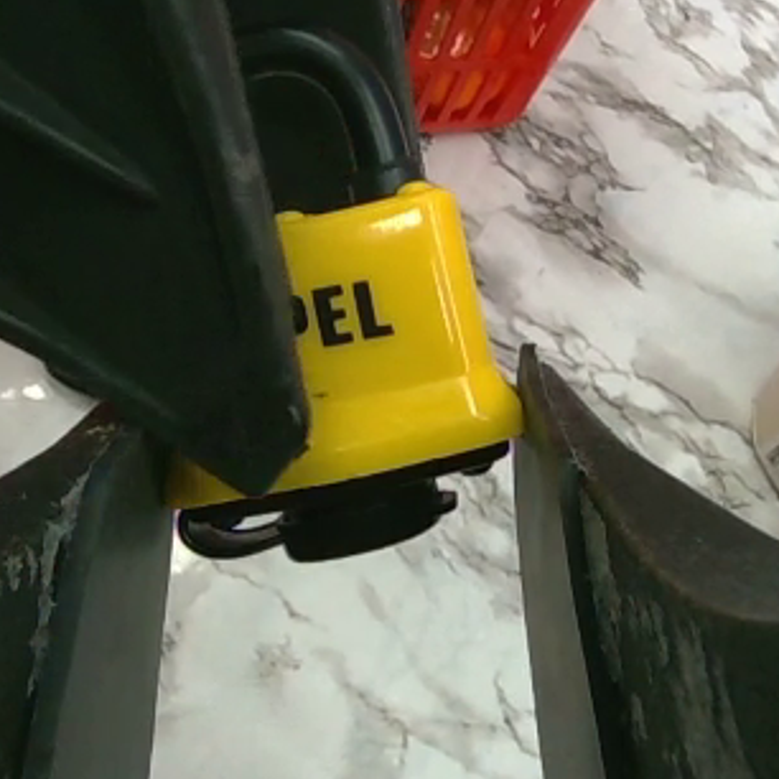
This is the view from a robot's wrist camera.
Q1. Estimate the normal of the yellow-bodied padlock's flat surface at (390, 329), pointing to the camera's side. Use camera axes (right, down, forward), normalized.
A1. [-0.05, 0.00, -1.00]

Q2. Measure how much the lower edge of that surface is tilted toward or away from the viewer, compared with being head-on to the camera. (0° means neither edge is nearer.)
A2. 3° toward the viewer

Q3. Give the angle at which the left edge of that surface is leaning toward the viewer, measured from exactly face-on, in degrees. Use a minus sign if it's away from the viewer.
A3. -3

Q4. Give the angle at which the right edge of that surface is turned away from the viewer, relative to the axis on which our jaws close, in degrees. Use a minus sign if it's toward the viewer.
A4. -2

